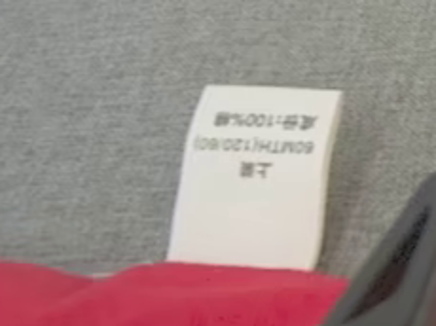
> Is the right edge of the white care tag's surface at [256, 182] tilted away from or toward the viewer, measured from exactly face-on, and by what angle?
27° toward.
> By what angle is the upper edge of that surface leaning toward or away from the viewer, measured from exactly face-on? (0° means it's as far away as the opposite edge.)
16° away.
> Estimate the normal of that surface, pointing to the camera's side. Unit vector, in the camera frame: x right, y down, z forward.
[-0.47, -0.26, -0.84]
